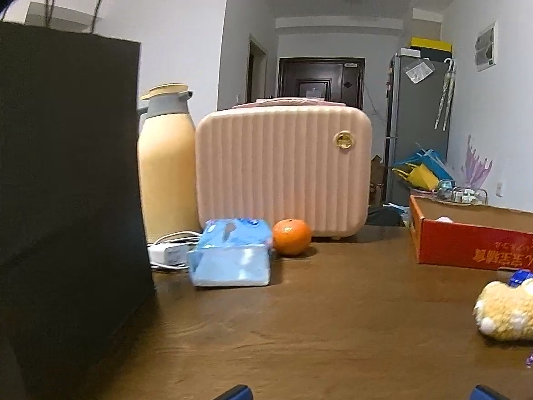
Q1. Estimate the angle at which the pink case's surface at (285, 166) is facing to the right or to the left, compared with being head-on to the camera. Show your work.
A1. Normal (right, down, forward): x=-0.17, y=0.17, z=-0.97
Result: 7 degrees left.

